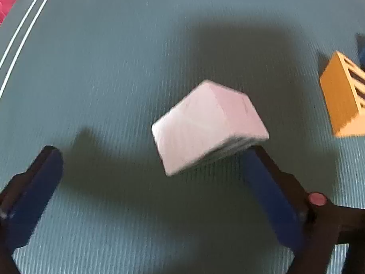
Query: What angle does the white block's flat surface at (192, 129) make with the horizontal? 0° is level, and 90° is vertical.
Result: 43 deg.
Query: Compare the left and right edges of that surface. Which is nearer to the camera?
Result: The right edge.
